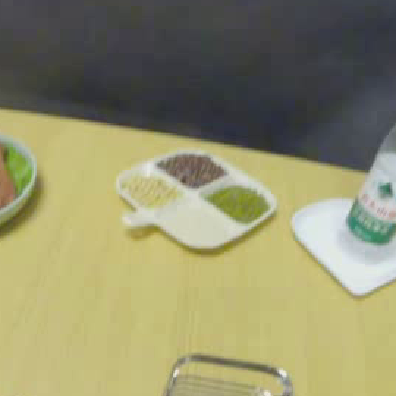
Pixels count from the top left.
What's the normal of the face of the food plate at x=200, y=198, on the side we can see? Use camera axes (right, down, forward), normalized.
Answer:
x=0.15, y=-0.76, z=-0.63
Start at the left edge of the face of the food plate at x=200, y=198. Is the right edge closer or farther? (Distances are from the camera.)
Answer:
Farther.
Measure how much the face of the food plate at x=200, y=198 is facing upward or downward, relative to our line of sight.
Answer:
Upward by 50°.
